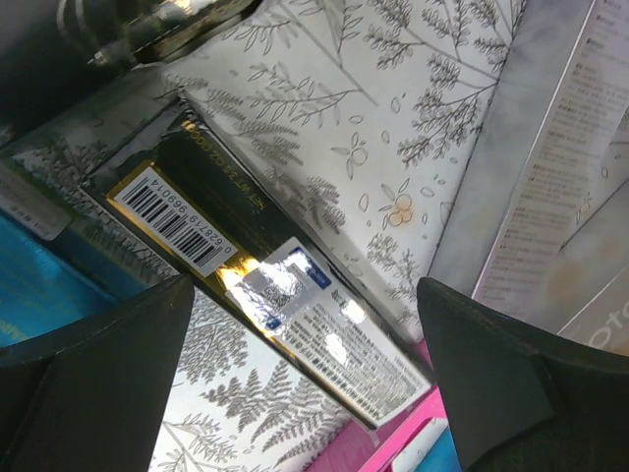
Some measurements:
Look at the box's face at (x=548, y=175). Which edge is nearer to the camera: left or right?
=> The left edge.
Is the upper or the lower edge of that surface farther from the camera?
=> The lower edge.
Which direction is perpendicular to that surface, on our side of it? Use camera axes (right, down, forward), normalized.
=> x=0.28, y=0.35, z=-0.89
